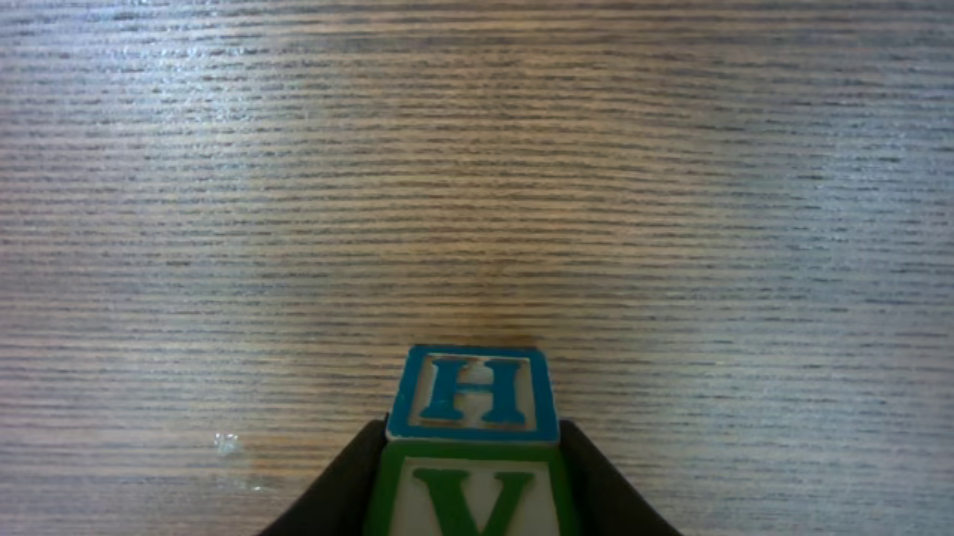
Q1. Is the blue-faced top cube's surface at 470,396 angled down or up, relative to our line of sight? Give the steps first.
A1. Normal (right, down, forward): (0.02, -0.93, -0.36)
Result: up

